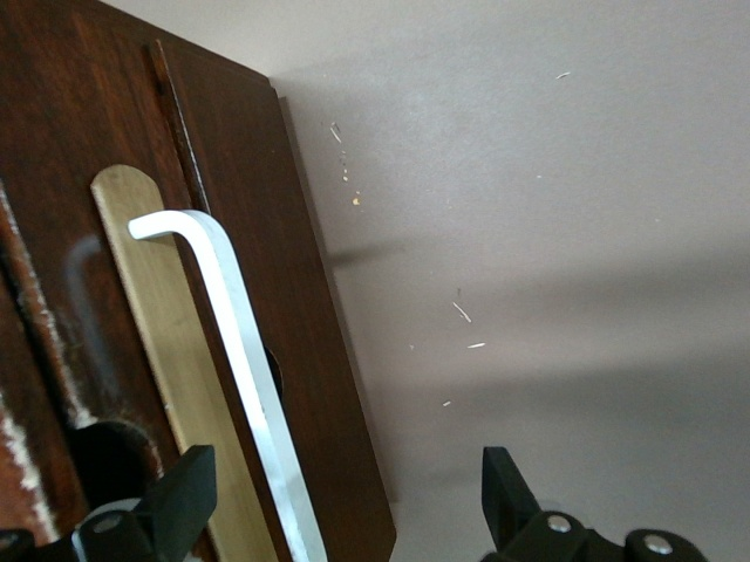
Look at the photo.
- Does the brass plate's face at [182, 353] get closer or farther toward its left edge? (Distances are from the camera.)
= closer
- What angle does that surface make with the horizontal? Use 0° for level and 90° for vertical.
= 89 deg
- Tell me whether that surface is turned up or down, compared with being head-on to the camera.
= up
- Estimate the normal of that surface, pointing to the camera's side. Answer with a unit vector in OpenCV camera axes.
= [0.91, -0.23, -0.35]
